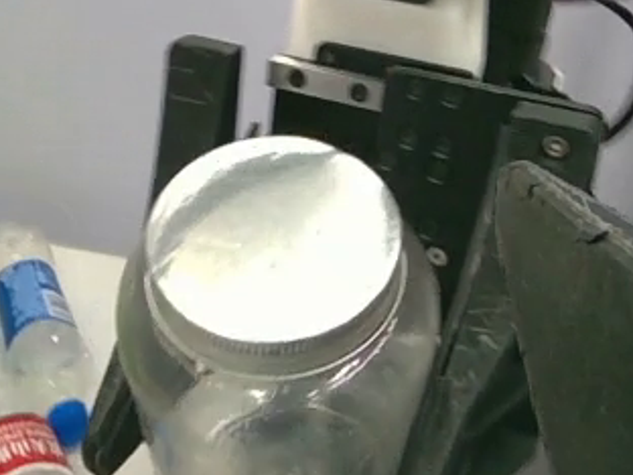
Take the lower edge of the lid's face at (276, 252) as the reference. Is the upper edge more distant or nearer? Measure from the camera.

More distant

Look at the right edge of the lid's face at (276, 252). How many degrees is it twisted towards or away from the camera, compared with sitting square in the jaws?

3° towards

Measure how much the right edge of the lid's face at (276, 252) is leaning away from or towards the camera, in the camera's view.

3° towards

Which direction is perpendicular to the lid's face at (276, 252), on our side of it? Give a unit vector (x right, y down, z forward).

x=-0.01, y=-0.61, z=-0.79

